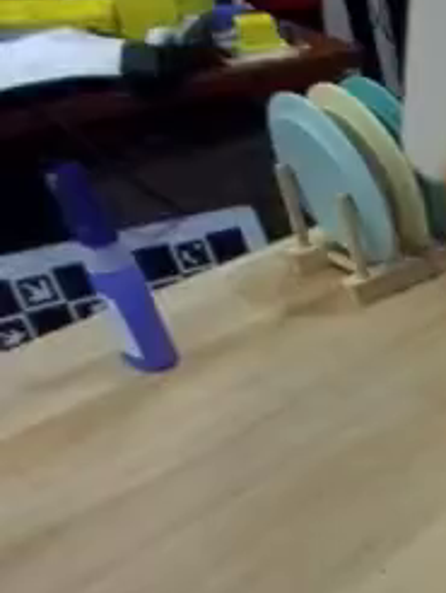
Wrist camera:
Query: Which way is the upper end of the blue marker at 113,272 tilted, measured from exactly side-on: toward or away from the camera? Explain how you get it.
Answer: Ends: upper 61,164; lower 161,371
Axis, lower to upper (right, down, forward): x=-0.30, y=-0.90, z=-0.32
Result: Toward the camera
